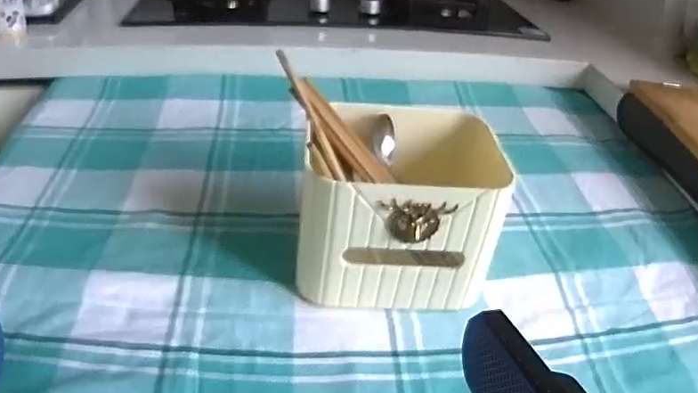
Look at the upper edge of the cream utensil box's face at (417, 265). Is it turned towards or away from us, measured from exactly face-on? towards
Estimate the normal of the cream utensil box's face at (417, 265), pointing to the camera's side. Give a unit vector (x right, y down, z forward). [0.05, 0.58, -0.81]
